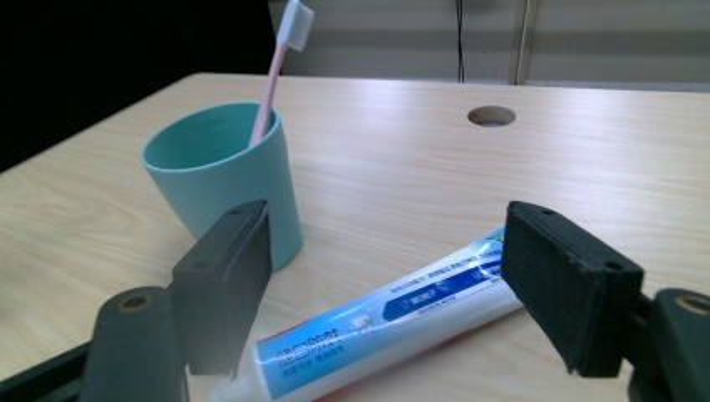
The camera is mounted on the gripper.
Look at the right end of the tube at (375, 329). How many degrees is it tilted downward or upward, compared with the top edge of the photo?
up by 24 degrees
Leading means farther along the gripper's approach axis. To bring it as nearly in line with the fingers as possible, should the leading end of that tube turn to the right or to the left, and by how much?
turn it left by 67 degrees
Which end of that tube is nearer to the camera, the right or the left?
left
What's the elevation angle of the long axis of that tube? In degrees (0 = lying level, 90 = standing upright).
6 degrees
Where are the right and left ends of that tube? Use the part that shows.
(523, 263) and (215, 399)
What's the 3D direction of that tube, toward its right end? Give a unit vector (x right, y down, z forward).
x=0.91, y=-0.28, z=0.31
